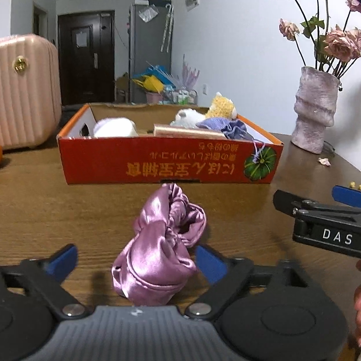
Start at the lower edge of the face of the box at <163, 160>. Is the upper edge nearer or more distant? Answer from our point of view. Nearer
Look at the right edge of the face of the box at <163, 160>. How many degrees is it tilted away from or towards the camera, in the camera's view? Away from the camera by 9°
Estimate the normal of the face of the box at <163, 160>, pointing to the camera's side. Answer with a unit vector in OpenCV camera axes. x=0.20, y=0.55, z=-0.81
